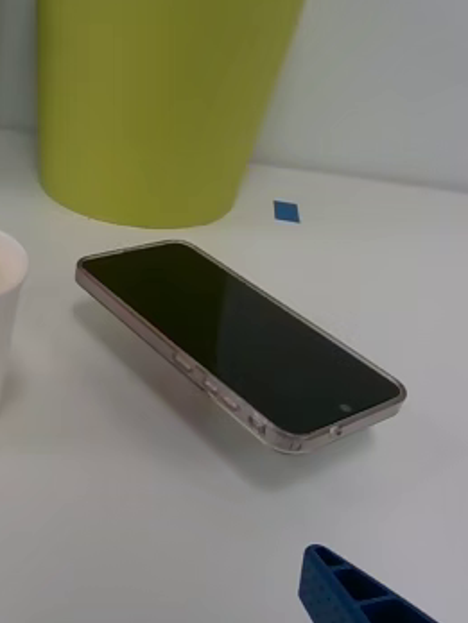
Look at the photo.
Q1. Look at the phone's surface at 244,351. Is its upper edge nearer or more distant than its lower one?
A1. more distant

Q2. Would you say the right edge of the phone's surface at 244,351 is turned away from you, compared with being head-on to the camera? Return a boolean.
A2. true

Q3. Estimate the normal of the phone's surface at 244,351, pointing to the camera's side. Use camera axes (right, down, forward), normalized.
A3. (0.23, -0.84, -0.49)

